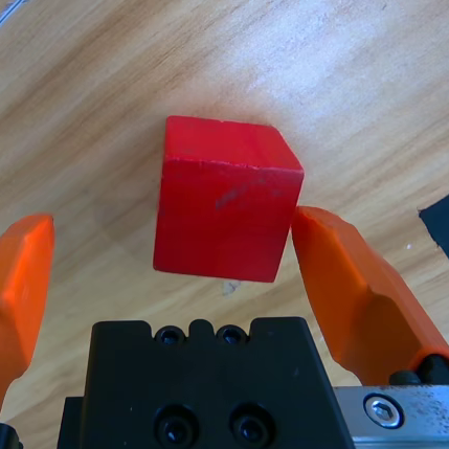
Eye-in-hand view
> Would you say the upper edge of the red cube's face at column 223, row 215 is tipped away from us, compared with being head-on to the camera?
no
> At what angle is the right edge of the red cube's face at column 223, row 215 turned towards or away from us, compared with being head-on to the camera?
5 degrees away
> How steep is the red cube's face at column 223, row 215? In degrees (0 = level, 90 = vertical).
1 degree
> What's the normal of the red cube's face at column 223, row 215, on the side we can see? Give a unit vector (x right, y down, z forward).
[0.08, 0.51, -0.86]
